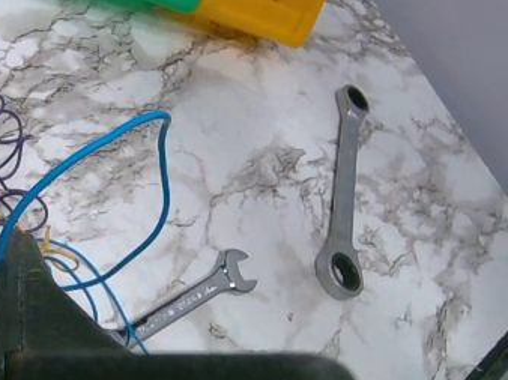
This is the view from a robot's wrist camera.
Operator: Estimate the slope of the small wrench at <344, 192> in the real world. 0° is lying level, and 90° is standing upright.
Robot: 1°.
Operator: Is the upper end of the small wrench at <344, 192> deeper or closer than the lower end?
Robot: Deeper.
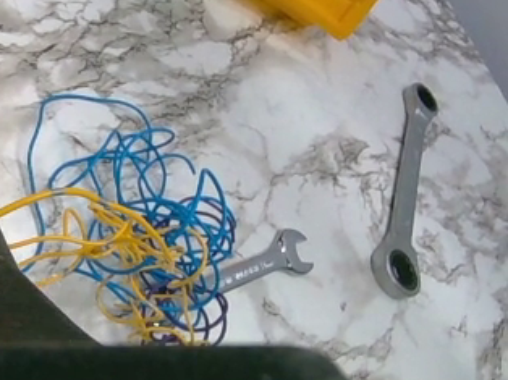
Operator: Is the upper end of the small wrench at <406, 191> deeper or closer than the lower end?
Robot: Deeper.
